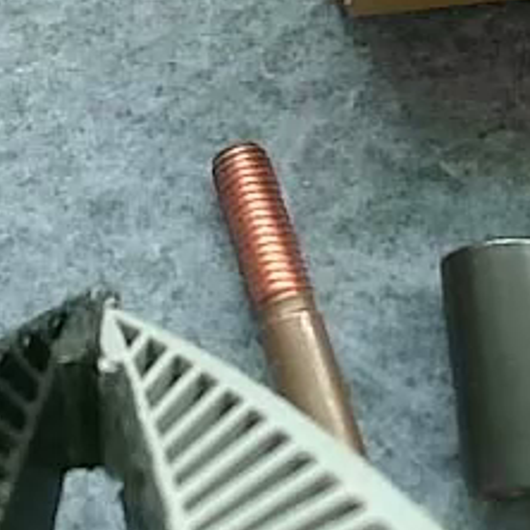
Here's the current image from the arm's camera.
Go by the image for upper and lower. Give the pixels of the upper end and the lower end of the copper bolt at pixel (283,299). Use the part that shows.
(230,146) and (339,459)

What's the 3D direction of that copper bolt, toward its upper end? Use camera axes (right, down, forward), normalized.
[-0.30, -0.88, 0.36]

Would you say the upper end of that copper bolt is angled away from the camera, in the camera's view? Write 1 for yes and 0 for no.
1

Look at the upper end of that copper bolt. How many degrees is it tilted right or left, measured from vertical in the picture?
19 degrees left

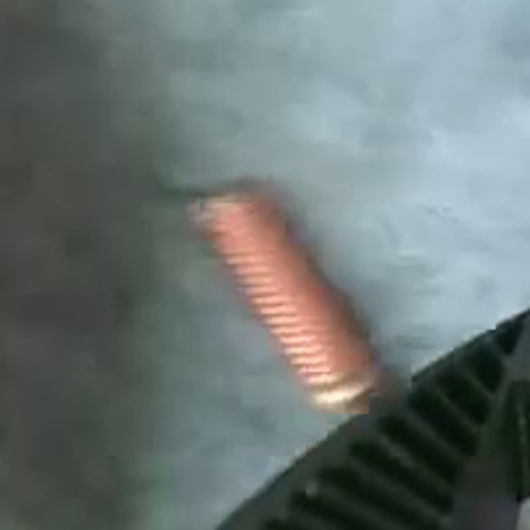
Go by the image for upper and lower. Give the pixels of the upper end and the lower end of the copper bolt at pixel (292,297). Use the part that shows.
(218,188) and (364,404)

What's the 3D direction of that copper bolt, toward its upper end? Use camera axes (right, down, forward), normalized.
[-0.55, -0.84, 0.00]

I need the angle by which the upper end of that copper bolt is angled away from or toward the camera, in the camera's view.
2 degrees toward the camera

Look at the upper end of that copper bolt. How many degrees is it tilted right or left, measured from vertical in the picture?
34 degrees left

